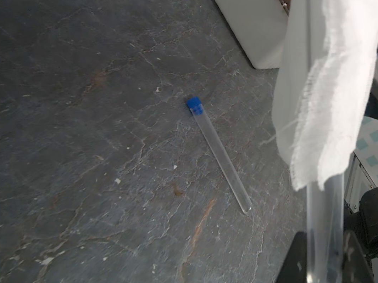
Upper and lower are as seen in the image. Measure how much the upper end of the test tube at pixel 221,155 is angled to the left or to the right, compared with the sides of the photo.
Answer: 27 degrees to the left
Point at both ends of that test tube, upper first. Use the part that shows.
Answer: 191,97 and 250,211
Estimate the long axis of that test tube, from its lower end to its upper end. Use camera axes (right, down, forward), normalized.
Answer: [-0.44, -0.88, 0.19]
